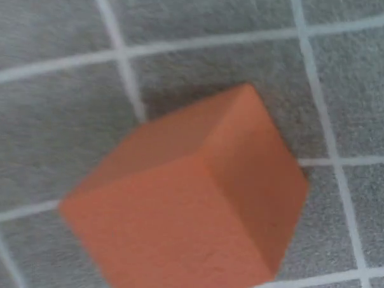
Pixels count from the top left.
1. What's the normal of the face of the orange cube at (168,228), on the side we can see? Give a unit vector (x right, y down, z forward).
[-0.35, 0.42, -0.84]
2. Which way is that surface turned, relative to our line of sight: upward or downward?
down
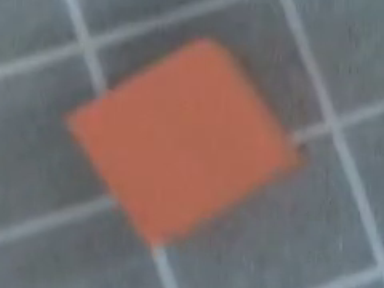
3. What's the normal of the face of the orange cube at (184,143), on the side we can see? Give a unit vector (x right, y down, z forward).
[-0.19, -0.05, -0.98]
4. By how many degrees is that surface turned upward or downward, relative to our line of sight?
up by 3°
